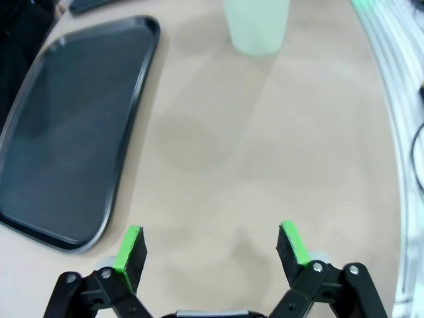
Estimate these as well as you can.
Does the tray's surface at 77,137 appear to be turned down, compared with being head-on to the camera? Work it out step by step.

Normal (right, down, forward): [-0.15, -0.33, -0.93]
Result: no

